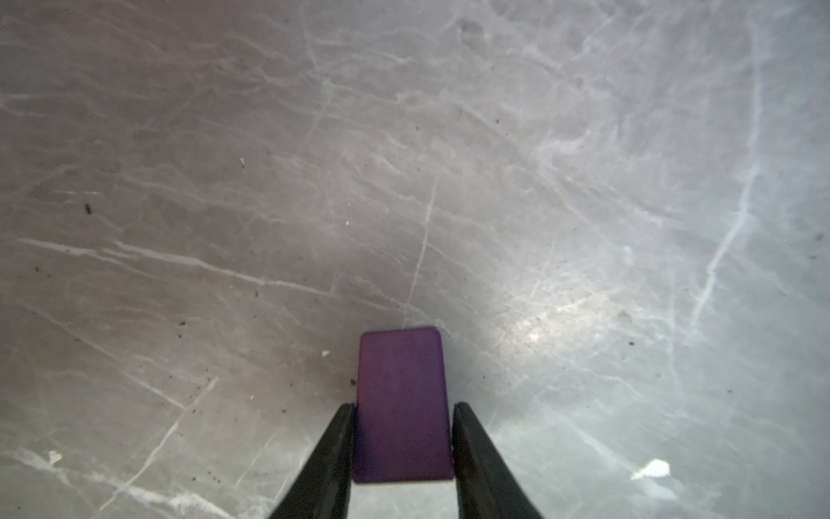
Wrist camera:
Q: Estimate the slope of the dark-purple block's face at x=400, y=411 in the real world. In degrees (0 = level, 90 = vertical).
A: 43°
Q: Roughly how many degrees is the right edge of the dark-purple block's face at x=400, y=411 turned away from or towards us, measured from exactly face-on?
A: 7° towards us
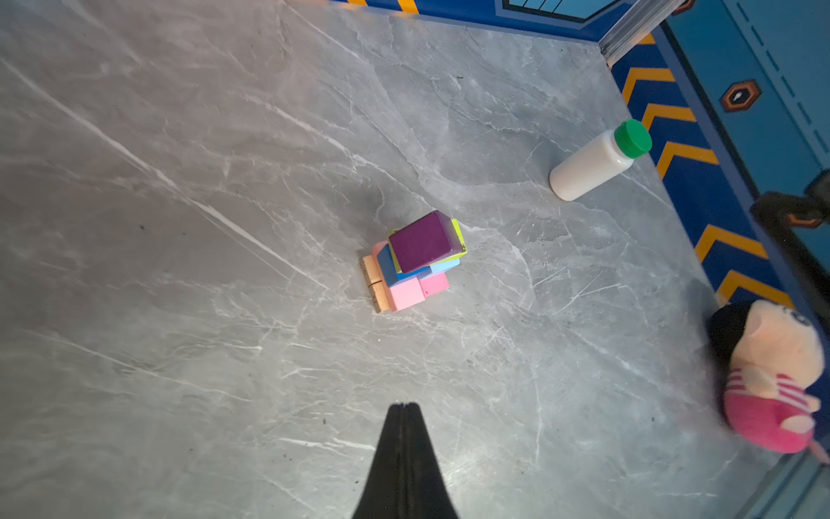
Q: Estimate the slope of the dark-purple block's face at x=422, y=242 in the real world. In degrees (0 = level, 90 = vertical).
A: 46°
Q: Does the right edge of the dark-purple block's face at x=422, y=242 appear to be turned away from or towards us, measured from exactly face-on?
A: Towards us
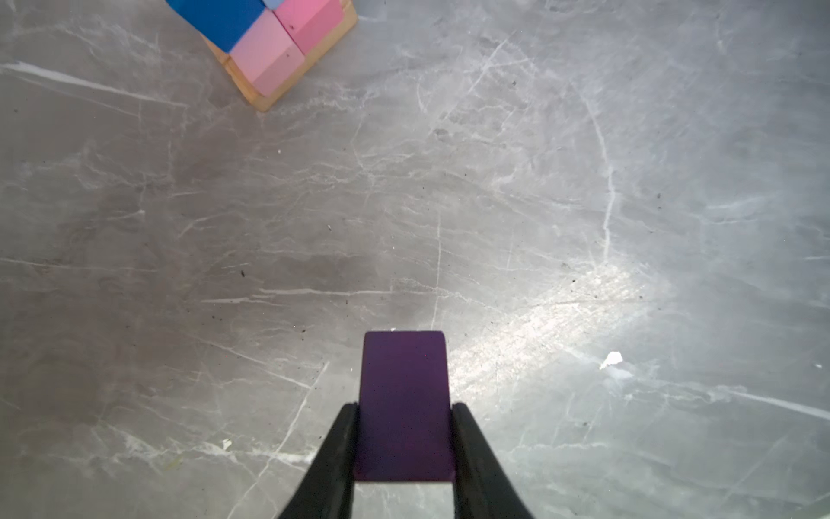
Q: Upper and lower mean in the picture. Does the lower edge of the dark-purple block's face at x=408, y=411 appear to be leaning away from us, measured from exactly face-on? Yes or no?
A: No
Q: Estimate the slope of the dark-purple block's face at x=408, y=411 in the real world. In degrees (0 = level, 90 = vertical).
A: 43°
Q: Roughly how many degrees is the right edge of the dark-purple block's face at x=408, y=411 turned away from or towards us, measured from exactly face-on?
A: 0°
